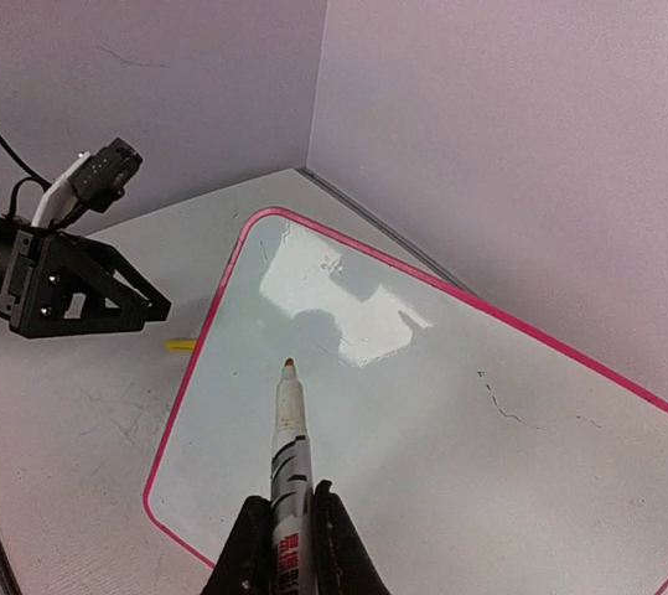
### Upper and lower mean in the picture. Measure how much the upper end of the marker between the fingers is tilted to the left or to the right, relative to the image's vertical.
0°

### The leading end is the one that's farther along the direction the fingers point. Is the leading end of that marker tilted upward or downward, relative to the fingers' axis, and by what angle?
2° upward

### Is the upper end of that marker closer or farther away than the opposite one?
Farther away

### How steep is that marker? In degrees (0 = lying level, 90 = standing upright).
17°

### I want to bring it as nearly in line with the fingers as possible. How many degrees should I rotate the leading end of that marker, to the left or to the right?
0°

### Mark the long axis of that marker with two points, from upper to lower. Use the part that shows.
column 291, row 360 and column 292, row 594

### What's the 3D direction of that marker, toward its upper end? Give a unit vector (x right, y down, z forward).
[-0.09, -0.47, 0.88]

